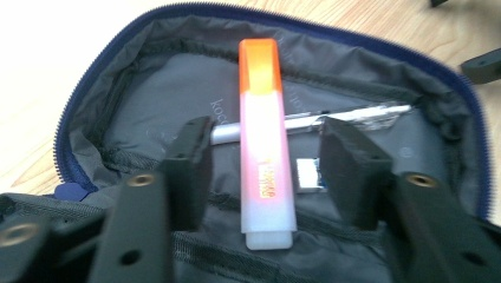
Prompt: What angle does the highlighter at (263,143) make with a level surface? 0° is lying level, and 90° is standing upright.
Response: 1 degree.

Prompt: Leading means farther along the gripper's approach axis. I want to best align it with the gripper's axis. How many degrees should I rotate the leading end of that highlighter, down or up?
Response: Turn it 46 degrees down.

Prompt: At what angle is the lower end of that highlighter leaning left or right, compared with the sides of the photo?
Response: 3 degrees right.

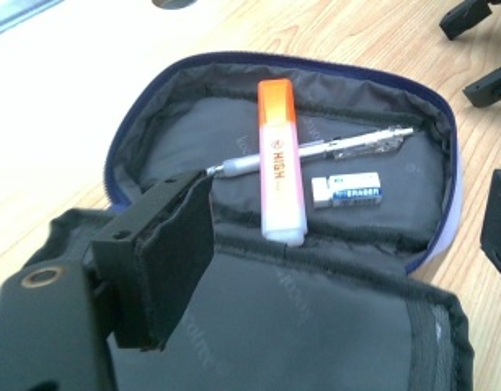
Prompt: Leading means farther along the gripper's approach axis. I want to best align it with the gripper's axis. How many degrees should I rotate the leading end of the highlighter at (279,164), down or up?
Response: Turn it 42 degrees down.

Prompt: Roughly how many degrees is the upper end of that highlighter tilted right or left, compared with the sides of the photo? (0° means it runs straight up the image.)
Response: 4 degrees left.

